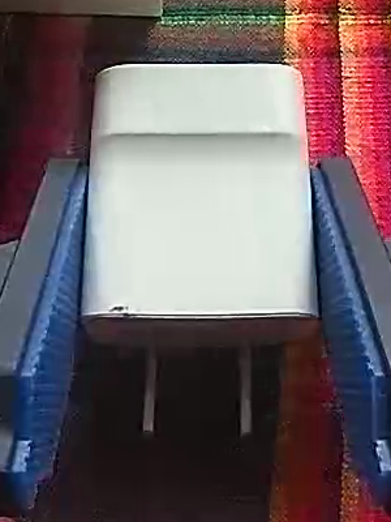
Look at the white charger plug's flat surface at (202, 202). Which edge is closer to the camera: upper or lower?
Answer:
lower
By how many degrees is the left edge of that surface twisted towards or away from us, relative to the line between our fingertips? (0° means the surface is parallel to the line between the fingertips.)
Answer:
1° away
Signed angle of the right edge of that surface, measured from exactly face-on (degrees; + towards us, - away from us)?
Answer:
0
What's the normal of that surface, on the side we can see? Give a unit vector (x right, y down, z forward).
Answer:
[0.00, -0.31, -0.95]
